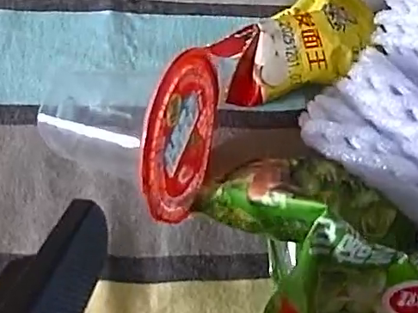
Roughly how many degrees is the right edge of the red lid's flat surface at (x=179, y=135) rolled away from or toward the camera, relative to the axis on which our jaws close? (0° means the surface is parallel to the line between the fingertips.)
68° away from the camera
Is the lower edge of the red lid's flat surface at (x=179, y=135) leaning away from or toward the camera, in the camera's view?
away from the camera
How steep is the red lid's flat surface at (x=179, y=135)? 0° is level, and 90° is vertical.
65°
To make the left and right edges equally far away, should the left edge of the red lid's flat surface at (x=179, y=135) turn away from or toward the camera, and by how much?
turn it 60° away from the camera
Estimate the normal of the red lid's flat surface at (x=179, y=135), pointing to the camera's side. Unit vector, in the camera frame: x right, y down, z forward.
[0.89, 0.12, -0.44]
